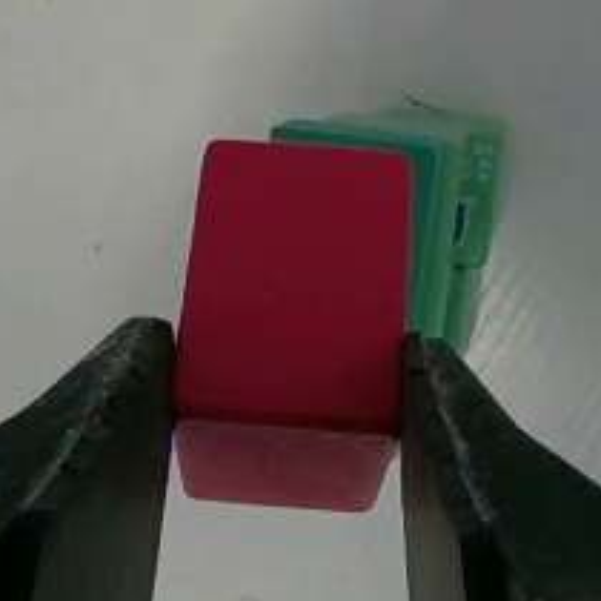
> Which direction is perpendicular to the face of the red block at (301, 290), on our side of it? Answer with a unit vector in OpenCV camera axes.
x=0.05, y=-0.39, z=-0.92
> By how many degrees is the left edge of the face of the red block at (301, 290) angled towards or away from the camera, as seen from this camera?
Towards the camera by 3 degrees.
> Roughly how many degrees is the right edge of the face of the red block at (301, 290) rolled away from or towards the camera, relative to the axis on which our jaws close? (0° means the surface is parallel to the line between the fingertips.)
Away from the camera by 4 degrees.
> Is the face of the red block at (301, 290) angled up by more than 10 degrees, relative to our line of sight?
Yes.
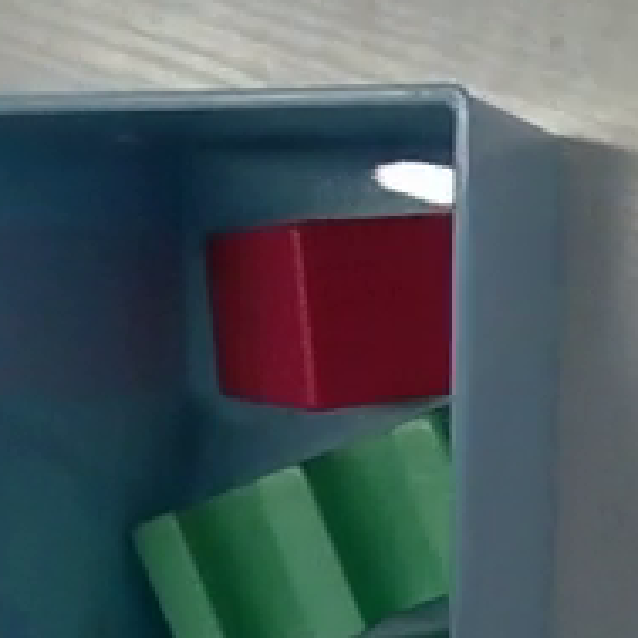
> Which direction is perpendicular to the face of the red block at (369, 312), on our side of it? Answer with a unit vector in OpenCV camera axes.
x=0.38, y=0.04, z=-0.93
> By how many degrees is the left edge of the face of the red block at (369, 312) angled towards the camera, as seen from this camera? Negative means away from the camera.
24
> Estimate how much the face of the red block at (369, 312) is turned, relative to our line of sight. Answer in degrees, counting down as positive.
2
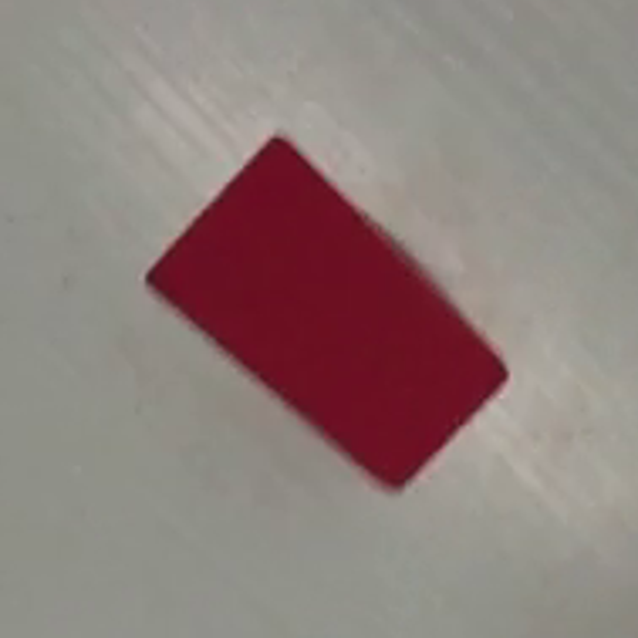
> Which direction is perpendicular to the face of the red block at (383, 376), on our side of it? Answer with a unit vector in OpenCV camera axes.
x=0.06, y=0.14, z=-0.99
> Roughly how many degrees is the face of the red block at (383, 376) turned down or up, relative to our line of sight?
Down by 10 degrees.
